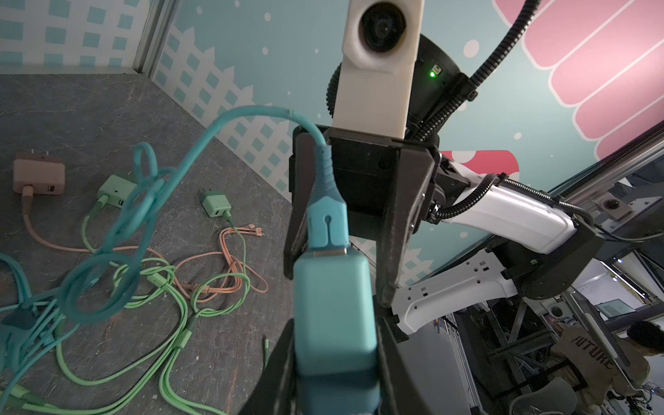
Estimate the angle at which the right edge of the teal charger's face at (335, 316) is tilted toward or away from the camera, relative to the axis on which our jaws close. 0°
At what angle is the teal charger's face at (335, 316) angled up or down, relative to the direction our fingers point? up by 38°
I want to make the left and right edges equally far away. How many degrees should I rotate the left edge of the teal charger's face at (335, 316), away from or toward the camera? turn it away from the camera by 1°
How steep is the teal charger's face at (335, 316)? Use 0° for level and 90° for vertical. 56°
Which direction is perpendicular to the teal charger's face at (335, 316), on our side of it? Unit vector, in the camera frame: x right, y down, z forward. [0.00, -0.16, -0.99]
